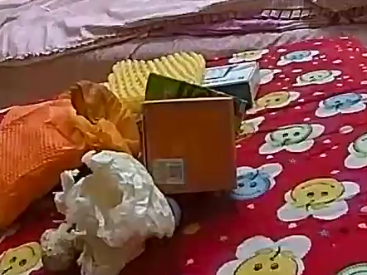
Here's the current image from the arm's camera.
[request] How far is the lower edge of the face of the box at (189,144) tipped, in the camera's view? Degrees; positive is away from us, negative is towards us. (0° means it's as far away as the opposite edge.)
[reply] 3
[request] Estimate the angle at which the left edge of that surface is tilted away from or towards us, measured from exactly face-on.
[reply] 0°.
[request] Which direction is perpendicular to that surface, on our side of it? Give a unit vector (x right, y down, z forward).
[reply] (-0.01, 0.04, -1.00)
